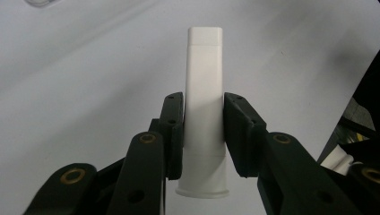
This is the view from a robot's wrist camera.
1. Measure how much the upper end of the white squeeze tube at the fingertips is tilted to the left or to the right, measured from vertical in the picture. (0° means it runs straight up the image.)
1 degree right
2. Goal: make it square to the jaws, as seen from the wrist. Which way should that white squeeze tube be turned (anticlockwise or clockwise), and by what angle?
Turn it 2 degrees anticlockwise
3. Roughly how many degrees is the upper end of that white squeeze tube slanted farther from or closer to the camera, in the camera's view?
11 degrees farther
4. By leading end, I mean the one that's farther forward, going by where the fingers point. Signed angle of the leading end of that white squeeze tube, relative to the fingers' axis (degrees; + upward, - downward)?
61
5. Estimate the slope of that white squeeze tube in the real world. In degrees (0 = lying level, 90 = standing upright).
2 degrees
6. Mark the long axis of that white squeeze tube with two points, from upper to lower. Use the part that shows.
(205, 27) and (202, 198)
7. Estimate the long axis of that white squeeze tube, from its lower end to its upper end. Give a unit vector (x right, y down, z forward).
[0.03, -0.98, 0.18]
